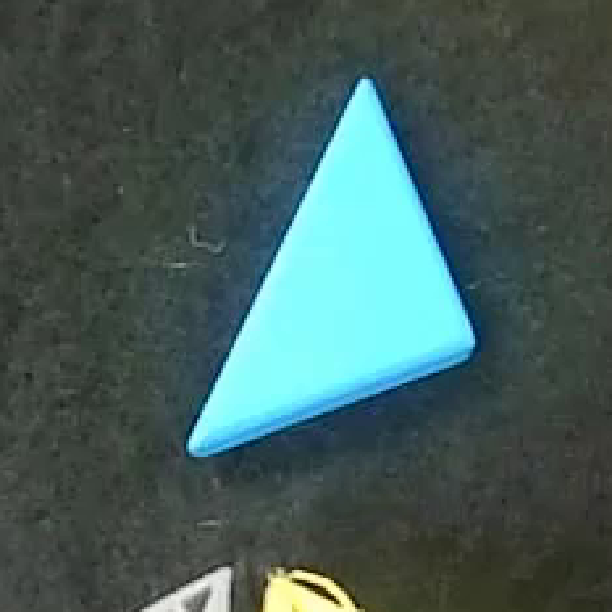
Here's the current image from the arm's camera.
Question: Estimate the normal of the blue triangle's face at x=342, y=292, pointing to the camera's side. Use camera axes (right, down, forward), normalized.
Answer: (-0.09, -0.21, -0.97)

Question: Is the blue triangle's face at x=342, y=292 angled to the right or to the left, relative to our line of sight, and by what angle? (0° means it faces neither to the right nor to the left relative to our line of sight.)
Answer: 3° to the left

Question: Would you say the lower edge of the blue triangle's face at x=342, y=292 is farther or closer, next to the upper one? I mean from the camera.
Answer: closer

